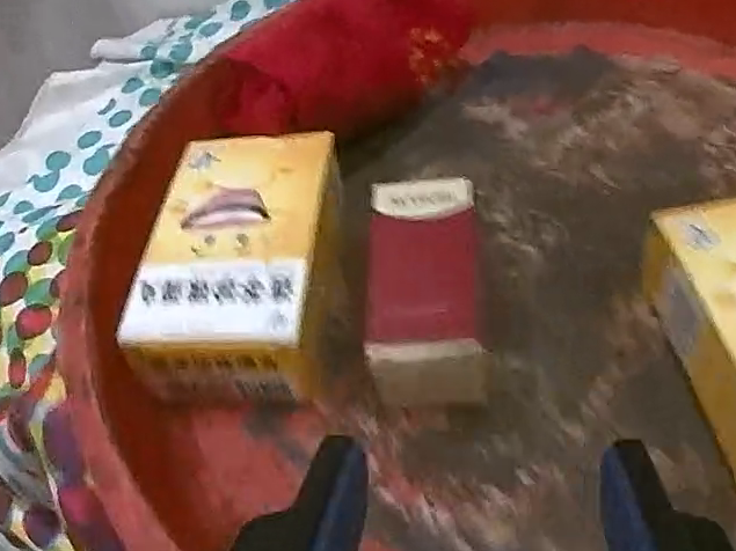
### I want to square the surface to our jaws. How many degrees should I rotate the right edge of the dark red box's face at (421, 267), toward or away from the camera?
Turn it away from the camera by 3 degrees

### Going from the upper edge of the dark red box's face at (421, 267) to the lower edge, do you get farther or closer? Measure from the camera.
Closer

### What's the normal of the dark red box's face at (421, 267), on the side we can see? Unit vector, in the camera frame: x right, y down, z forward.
x=-0.15, y=-0.66, z=-0.73

